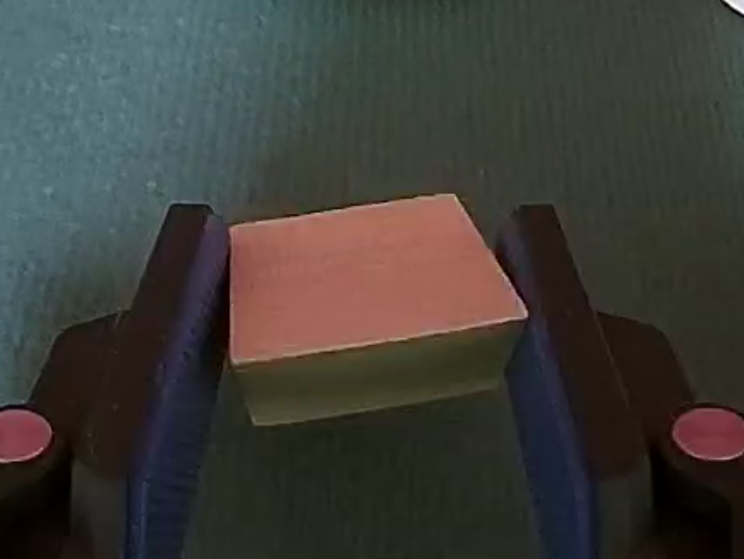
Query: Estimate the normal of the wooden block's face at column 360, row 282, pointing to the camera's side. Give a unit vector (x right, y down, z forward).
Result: x=-0.10, y=-0.79, z=-0.60
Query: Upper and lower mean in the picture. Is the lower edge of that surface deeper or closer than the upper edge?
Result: closer
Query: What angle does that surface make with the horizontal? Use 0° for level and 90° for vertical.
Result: 31 deg
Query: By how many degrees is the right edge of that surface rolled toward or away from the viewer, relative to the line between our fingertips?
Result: 6 deg toward the viewer
